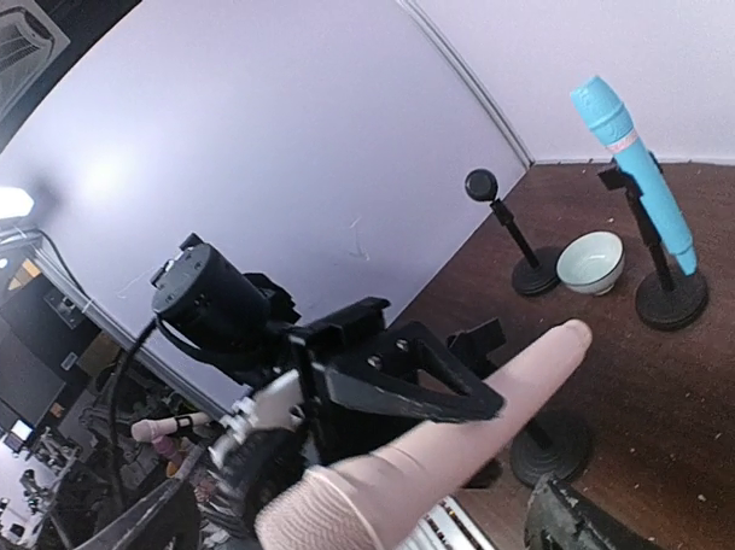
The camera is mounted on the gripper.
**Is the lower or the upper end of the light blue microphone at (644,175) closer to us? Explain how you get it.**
Ends: lower (694,272); upper (583,84)
Axis, upper to lower (right, down, forward): [0.68, 0.71, 0.16]
Result: Upper

